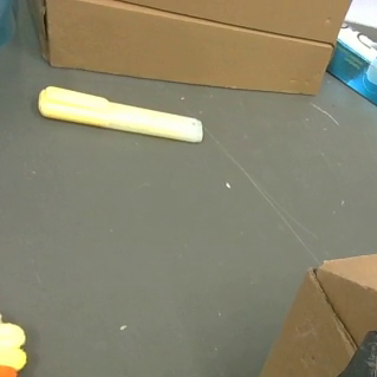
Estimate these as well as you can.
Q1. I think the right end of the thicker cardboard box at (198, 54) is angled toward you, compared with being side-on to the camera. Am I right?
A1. no

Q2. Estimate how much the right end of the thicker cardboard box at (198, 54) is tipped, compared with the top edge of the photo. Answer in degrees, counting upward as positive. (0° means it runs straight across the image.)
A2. -8

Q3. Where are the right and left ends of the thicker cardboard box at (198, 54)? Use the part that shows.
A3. (330, 71) and (35, 31)

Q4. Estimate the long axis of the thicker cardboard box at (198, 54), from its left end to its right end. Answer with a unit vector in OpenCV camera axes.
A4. [0.96, -0.08, 0.28]

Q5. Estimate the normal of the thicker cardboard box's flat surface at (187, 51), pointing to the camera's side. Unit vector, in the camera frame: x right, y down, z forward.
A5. [0.26, 0.68, -0.69]

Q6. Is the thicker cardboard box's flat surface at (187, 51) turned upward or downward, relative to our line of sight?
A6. down

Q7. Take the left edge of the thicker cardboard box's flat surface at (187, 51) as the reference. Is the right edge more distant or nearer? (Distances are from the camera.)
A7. more distant

